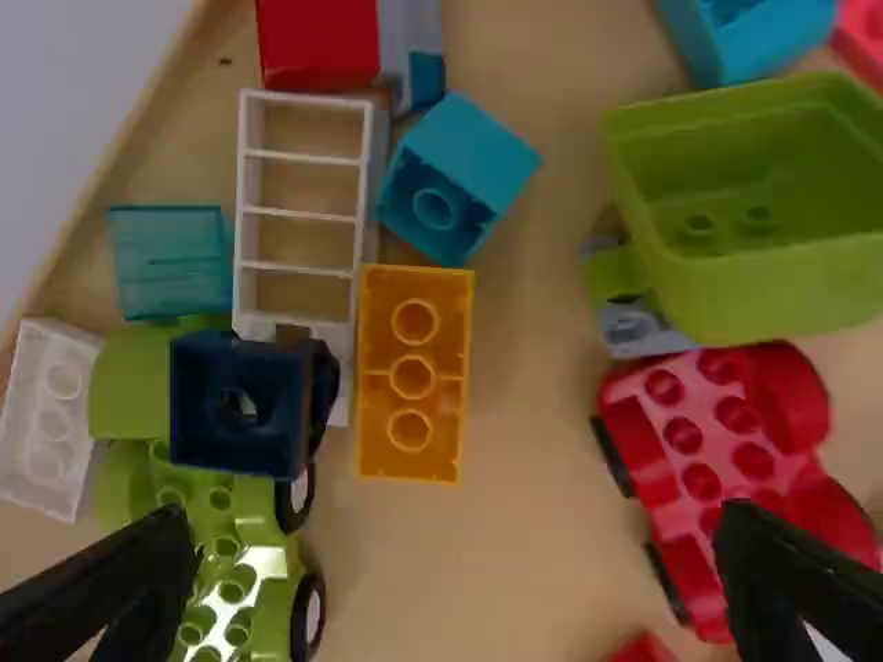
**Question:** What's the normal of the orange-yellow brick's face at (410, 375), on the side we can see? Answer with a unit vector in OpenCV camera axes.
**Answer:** x=-0.12, y=0.16, z=-0.98

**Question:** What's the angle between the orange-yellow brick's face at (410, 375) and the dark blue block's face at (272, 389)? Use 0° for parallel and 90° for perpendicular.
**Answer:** 2°

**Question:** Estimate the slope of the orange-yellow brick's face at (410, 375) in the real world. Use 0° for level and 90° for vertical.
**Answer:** 2°

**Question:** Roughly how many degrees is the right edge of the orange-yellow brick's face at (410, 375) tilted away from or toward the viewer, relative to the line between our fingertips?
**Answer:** 5° toward the viewer

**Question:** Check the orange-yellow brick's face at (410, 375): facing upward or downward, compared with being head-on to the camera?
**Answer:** Downward

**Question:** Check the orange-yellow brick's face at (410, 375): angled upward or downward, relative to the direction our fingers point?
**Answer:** Upward

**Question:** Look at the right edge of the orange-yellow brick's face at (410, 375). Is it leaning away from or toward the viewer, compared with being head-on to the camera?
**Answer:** Toward the viewer

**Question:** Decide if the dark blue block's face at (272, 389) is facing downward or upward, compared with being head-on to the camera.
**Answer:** Downward

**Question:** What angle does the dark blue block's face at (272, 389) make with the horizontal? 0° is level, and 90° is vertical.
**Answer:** 3°

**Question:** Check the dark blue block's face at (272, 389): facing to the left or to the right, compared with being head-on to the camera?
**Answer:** To the left

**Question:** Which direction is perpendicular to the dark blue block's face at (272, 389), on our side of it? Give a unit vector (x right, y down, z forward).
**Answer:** x=-0.14, y=0.19, z=-0.97

